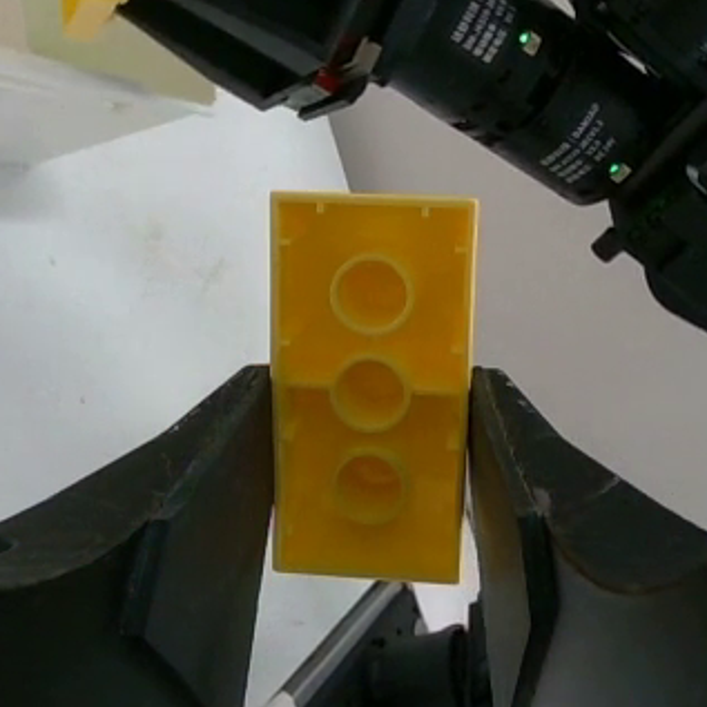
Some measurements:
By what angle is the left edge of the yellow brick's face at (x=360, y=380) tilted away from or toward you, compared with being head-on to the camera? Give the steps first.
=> Normal (right, down, forward): [-0.12, 0.21, -0.97]
Result: away by 7°
